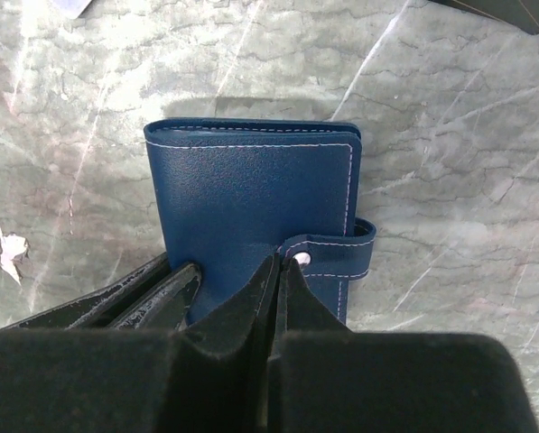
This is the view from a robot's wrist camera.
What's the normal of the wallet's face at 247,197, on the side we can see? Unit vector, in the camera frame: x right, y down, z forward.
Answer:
(-0.09, 0.55, -0.83)
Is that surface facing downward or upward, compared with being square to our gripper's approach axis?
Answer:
Upward.
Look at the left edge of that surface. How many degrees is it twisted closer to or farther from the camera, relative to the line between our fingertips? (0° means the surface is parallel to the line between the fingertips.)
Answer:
Farther from the camera by 2 degrees.
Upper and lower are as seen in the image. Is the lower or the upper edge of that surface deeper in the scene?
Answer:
The lower edge.
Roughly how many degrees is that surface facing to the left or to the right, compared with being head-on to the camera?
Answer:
To the left by 9 degrees.
